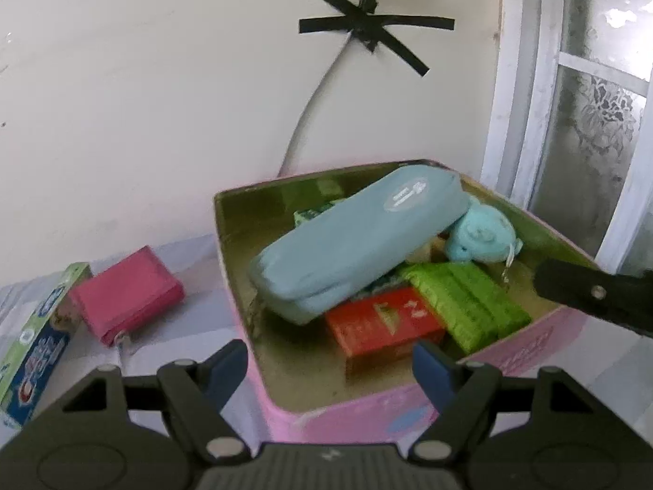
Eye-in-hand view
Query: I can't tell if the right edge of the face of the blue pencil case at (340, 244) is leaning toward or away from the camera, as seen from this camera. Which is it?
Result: Toward
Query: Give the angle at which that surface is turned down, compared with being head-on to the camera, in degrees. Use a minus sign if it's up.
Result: -51
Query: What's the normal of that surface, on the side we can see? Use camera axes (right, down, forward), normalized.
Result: (-0.21, -0.77, -0.61)
